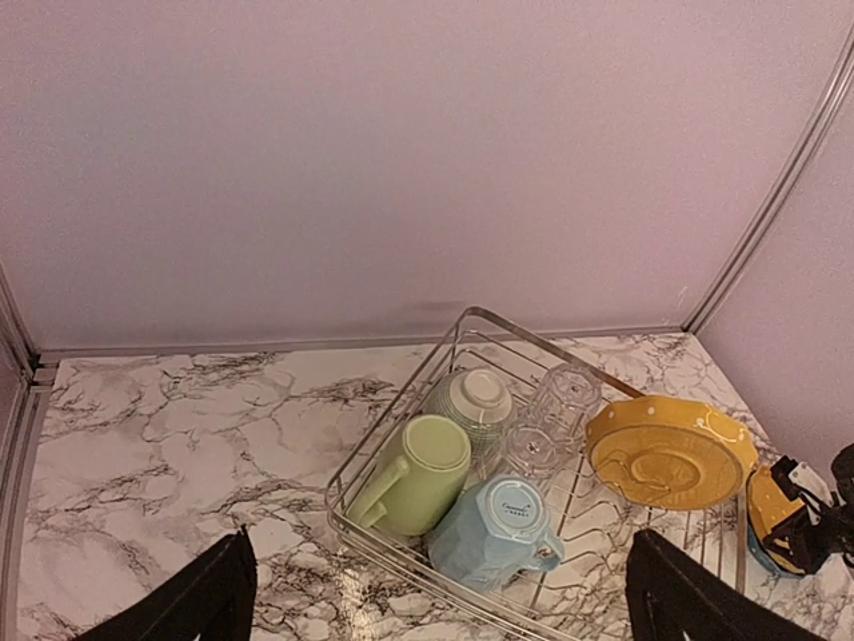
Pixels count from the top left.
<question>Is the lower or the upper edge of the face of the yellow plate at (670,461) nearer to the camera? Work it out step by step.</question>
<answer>Normal (right, down, forward): [-0.47, 0.60, -0.65]
Result: upper</answer>
